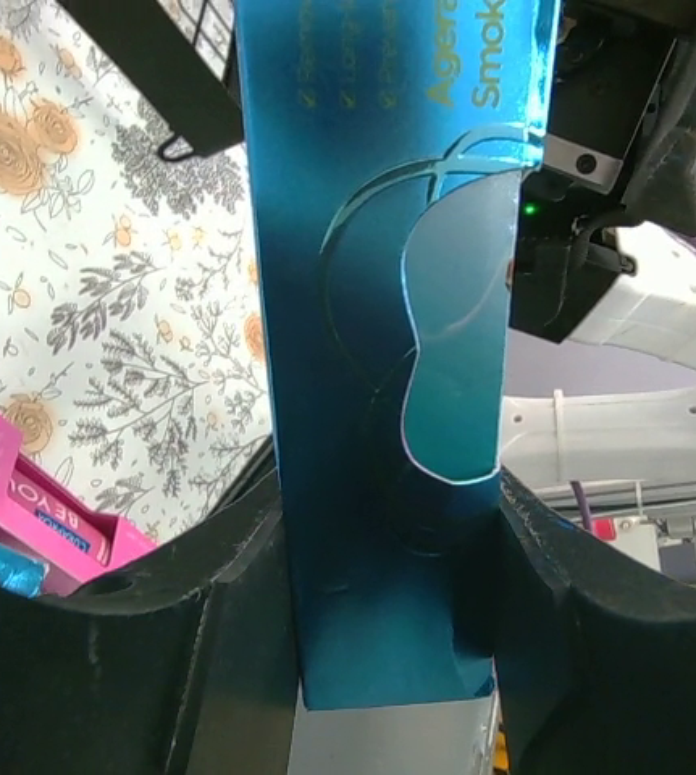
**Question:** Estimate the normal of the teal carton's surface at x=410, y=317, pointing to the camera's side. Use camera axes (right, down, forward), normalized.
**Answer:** [-0.02, 0.34, -0.94]

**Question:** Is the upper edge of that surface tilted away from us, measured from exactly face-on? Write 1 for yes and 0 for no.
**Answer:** 0

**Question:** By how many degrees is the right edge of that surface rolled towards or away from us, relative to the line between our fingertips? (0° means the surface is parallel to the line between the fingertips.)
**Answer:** away by 4°

